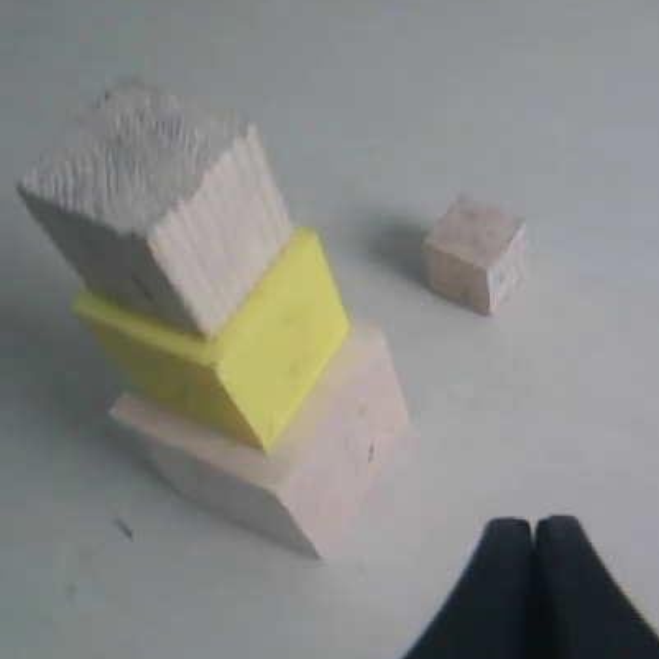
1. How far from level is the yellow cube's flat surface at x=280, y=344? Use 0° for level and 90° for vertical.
90°.
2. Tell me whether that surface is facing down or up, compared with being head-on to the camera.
Down.
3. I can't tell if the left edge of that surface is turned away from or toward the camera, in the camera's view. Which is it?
Toward.
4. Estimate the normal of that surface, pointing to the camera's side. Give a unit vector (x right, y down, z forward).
[0.81, 0.33, -0.49]
